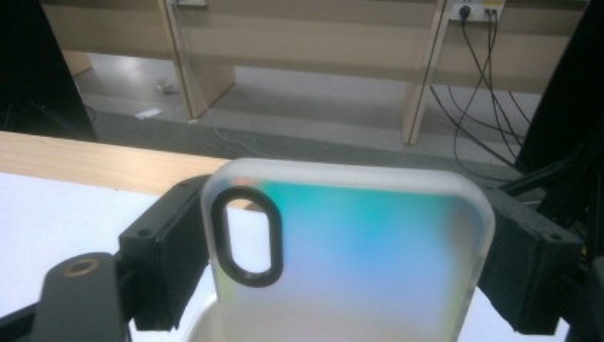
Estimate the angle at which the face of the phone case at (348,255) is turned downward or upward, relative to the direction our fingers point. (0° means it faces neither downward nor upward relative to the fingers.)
Downward by 4°
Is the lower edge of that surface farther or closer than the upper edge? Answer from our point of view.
Farther
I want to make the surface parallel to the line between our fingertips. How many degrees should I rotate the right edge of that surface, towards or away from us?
Turn it away from us by 5°
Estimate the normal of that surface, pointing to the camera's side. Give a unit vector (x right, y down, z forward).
x=-0.09, y=0.38, z=-0.92
